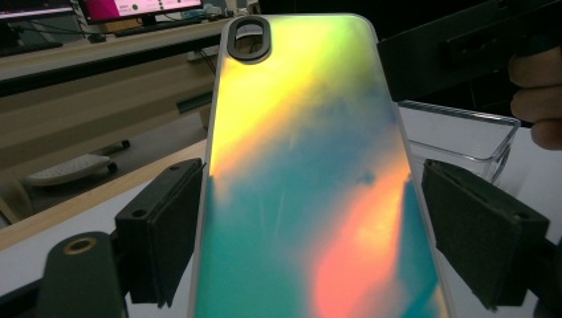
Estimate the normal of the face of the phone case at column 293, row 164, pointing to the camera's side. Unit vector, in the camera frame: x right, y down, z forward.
(0.01, -0.47, -0.88)

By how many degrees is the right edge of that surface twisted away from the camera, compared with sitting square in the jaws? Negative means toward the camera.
1

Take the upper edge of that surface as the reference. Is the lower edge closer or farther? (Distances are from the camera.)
Closer

